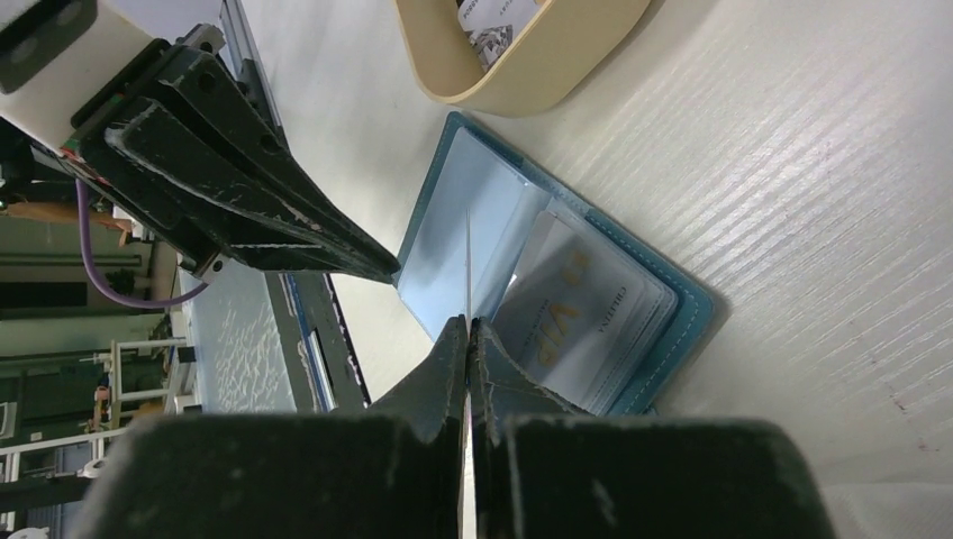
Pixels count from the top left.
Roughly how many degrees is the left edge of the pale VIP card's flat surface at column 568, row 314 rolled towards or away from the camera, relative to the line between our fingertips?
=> away by 52 degrees
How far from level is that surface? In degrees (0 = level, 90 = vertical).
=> 1 degree
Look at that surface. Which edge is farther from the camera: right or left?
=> left
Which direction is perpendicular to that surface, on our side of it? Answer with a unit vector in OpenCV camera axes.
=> x=-0.78, y=-0.03, z=-0.62
